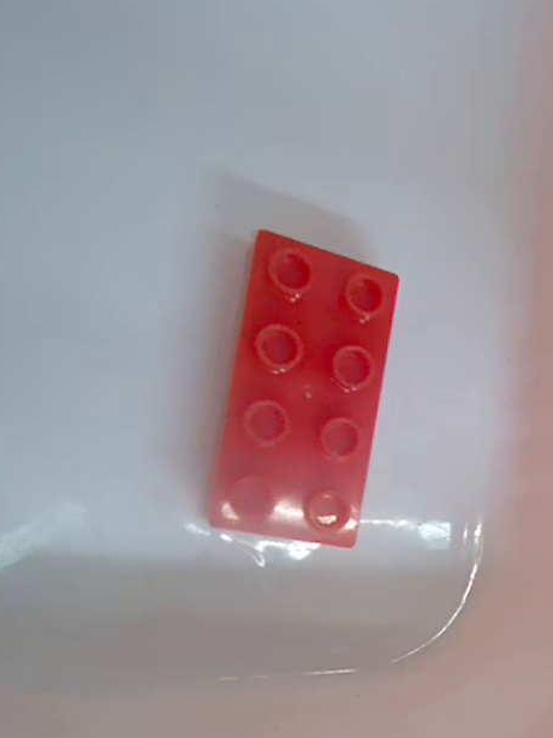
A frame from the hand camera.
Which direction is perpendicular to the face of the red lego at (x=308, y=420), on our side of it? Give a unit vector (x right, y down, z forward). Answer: x=0.12, y=-0.10, z=-0.99
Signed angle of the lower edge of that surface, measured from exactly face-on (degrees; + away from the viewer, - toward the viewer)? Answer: -3
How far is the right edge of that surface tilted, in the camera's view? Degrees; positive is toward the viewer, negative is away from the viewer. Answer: -9
